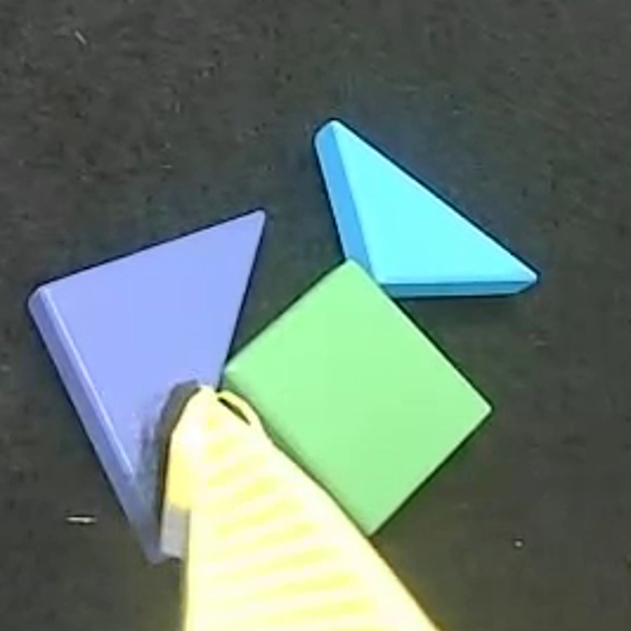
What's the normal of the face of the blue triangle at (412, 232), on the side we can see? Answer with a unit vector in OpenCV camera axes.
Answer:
(0.46, -0.33, -0.82)
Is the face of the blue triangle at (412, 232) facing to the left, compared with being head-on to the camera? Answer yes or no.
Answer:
No
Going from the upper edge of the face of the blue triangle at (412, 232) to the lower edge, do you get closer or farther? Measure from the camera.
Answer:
Closer
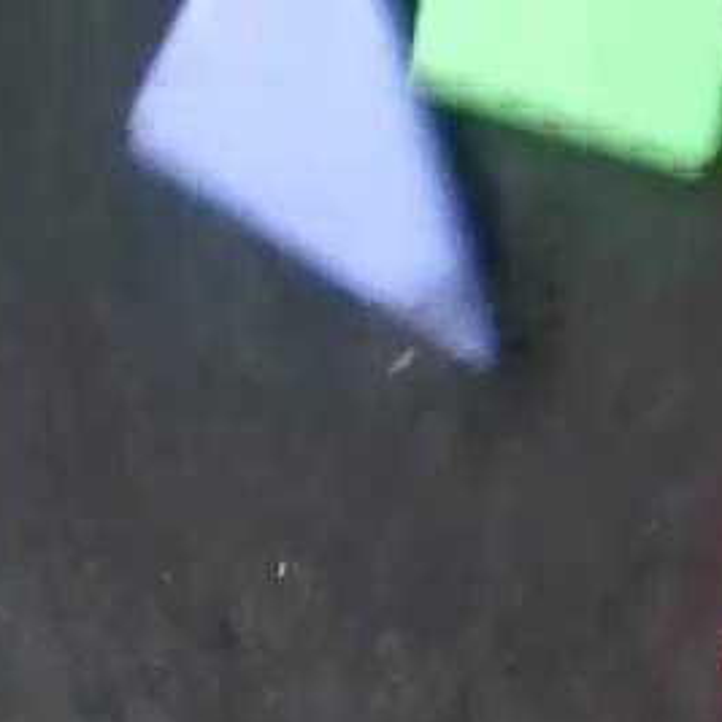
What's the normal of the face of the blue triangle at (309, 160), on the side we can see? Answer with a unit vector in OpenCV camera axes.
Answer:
(-0.32, 0.10, -0.94)
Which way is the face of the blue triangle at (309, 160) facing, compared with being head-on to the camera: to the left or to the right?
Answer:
To the left
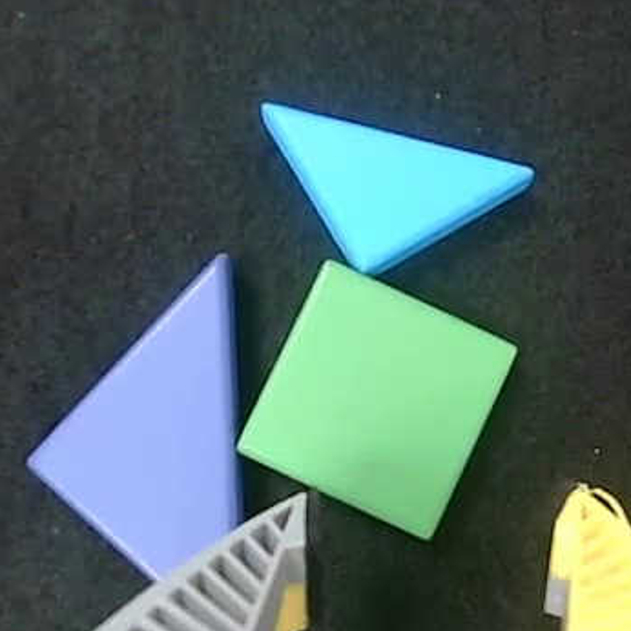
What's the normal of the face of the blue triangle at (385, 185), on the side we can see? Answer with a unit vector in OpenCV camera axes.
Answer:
(-0.07, -0.16, -0.98)
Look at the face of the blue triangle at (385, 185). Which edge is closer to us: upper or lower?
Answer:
The lower edge
